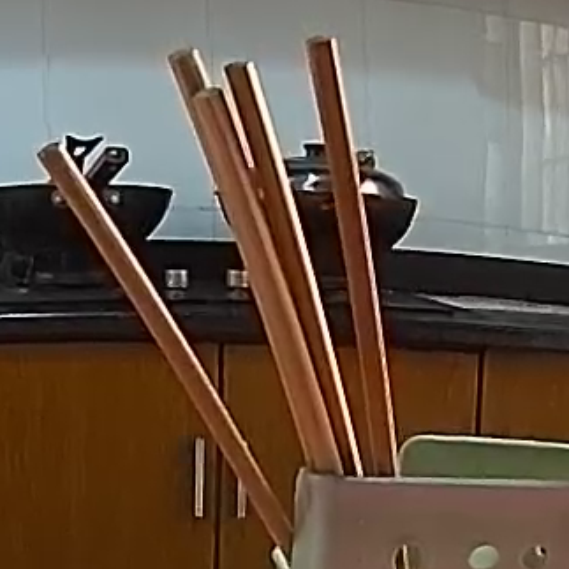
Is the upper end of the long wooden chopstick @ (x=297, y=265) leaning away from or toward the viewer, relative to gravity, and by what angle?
toward the viewer by 25 degrees

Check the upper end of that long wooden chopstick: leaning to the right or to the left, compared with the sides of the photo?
to the left

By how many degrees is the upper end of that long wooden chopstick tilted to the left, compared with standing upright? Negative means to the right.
18

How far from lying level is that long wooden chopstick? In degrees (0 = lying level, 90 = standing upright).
60 degrees

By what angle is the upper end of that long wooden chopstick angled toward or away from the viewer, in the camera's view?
toward the viewer by 26 degrees

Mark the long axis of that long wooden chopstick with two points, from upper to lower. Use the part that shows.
(x=232, y=61) and (x=354, y=472)

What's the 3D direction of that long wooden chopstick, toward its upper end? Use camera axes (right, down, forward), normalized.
x=-0.25, y=-0.87, z=-0.43

